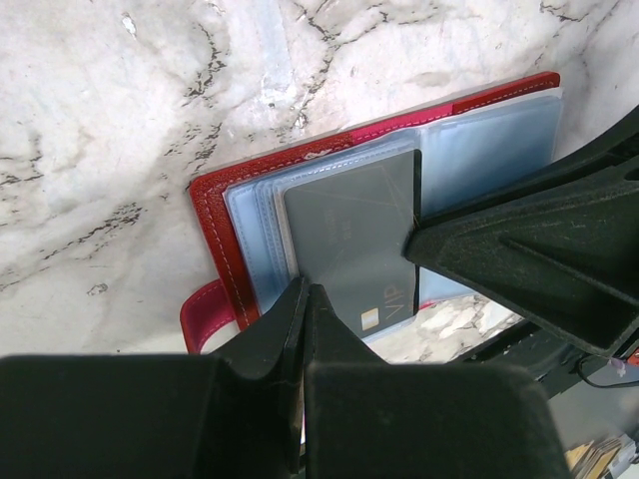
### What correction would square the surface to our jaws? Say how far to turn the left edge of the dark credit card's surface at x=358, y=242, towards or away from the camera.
turn it 24° away from the camera

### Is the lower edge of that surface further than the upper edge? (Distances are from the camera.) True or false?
true

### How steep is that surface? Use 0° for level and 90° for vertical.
2°

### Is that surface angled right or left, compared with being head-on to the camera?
right

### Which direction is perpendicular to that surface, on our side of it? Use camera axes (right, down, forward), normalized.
(0.41, 0.45, -0.80)

